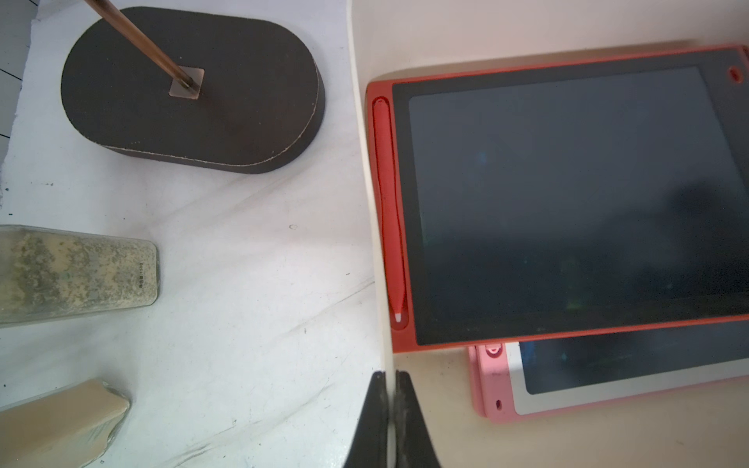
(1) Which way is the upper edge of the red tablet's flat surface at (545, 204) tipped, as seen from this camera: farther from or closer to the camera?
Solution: farther from the camera
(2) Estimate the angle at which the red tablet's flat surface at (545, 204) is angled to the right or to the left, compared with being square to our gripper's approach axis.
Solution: 1° to the left
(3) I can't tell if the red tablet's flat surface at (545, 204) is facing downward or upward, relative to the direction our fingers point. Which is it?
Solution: upward
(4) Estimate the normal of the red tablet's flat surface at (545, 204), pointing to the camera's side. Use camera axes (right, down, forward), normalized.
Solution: [-0.05, -0.11, -0.99]
